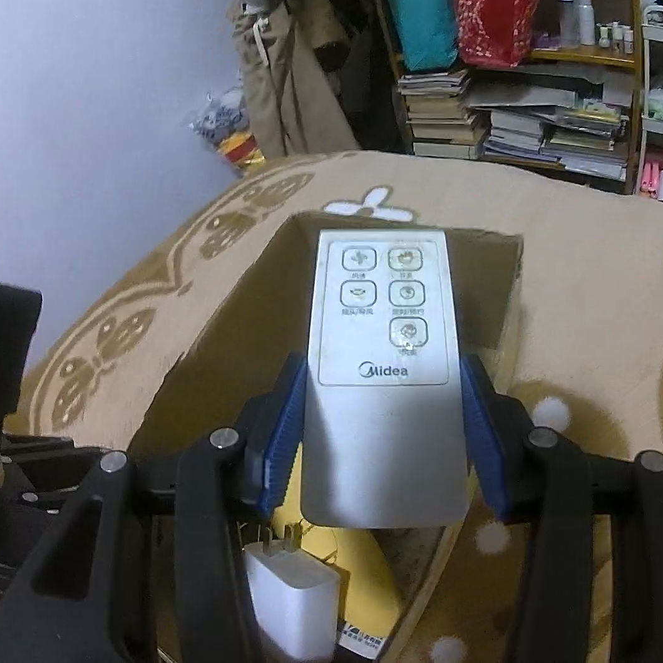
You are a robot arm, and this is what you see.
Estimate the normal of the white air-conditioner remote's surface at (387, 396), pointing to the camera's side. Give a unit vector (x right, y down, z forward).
[-0.15, -0.37, -0.91]
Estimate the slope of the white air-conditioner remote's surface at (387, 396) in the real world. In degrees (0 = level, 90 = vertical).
19 degrees
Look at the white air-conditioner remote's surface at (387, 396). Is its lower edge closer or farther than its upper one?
closer
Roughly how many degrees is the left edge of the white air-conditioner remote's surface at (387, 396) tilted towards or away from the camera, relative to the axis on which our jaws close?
away from the camera by 2 degrees
